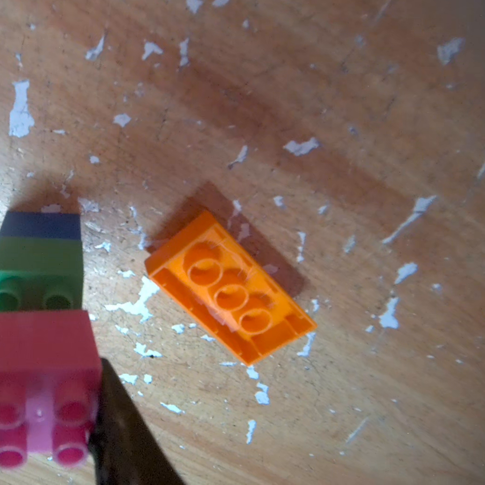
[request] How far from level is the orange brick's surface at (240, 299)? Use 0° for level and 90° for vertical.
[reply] 3 degrees
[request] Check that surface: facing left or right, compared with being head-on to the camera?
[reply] right
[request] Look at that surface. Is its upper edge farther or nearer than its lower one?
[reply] nearer
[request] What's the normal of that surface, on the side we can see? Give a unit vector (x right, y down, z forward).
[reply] (0.35, 0.53, -0.78)
